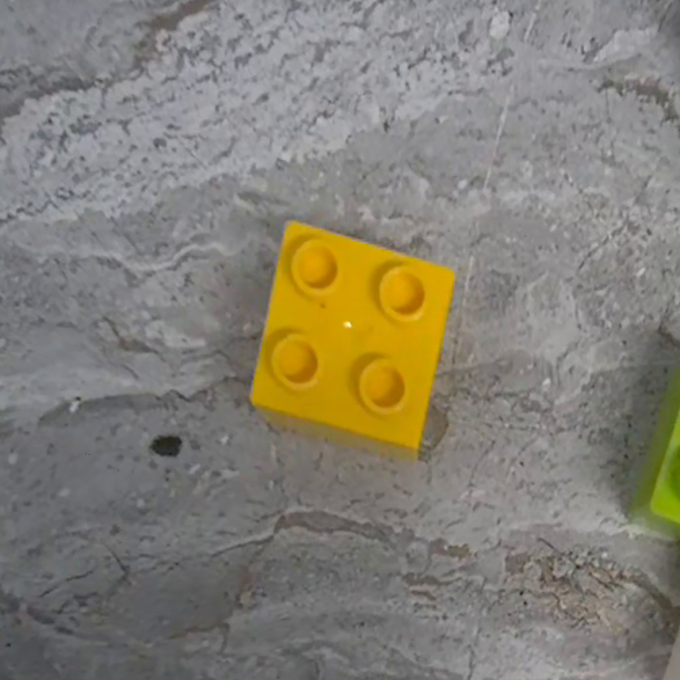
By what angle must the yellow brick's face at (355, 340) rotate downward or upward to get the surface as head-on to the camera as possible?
Turn it 14° down.
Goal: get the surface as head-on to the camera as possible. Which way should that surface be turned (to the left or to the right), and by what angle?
0°.
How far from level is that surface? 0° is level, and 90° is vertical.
4°.
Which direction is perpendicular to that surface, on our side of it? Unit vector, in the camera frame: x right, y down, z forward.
[-0.01, -0.24, -0.97]
